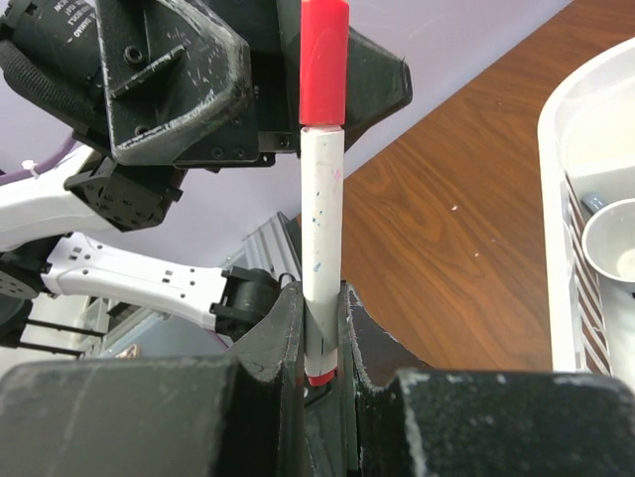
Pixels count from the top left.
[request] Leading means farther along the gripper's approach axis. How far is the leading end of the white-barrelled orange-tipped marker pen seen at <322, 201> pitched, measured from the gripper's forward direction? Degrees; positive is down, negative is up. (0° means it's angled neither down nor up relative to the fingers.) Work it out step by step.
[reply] Ends: upper <323, 0>; lower <321, 385>
Axis, lower to upper (right, down, forward): (0.00, -0.93, -0.38)
Fingers: (0.01, -0.76, 0.65)
Result: -63
